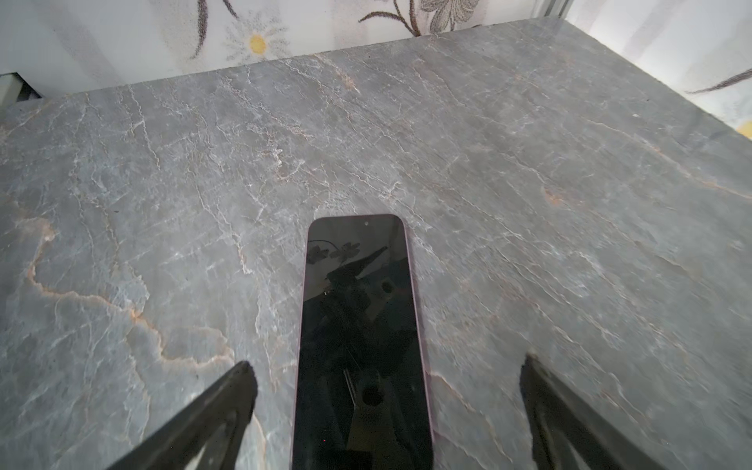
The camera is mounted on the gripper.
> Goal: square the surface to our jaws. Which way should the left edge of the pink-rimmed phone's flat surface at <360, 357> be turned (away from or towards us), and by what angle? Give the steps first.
Normal (right, down, forward): x=0.00, y=-0.50, z=-0.87
Line between the fingertips: x=1.00, y=0.00, z=-0.03
Result: turn it away from us by 1°
